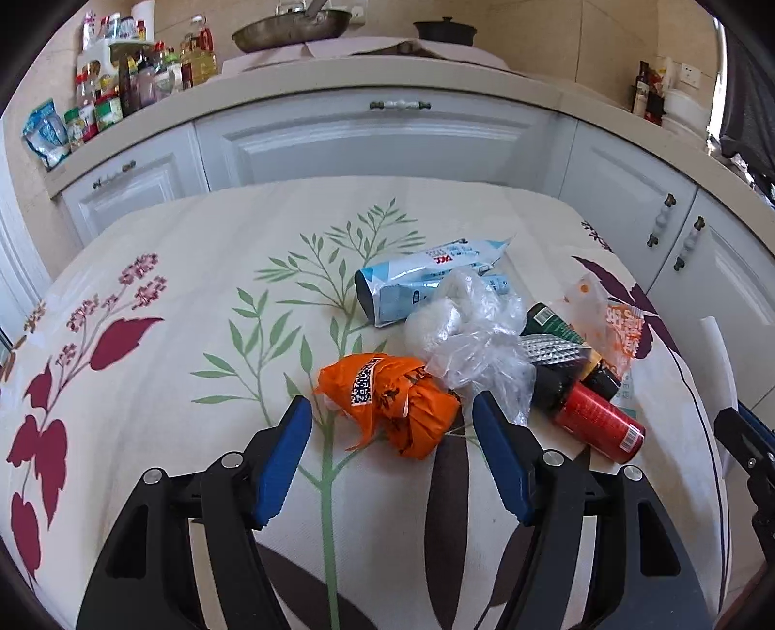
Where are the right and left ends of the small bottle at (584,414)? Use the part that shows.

(636,453) and (530,375)

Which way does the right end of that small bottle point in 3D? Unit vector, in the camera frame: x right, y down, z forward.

(0.72, 0.51, -0.47)

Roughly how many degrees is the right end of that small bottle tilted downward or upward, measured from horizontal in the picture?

36 deg down

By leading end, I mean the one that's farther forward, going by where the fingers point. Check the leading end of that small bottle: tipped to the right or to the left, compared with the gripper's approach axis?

left

